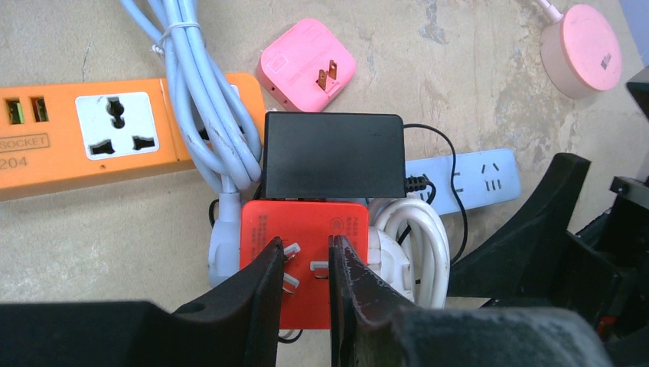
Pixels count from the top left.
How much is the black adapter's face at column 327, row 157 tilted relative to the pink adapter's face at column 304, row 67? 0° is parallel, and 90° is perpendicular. 14°
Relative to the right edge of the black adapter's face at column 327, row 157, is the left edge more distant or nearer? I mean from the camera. Nearer
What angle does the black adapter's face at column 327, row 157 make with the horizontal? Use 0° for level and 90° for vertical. 14°
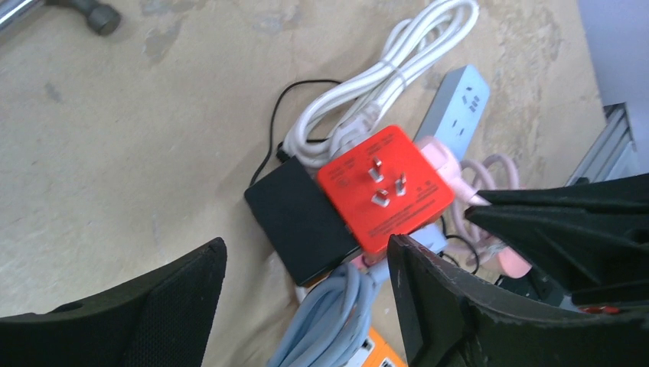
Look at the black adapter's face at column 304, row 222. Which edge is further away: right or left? The left edge
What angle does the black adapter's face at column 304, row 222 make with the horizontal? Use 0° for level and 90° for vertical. 43°
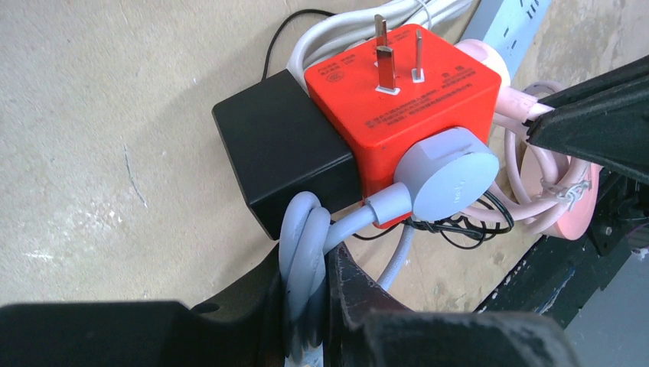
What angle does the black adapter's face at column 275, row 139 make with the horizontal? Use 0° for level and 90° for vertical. 52°
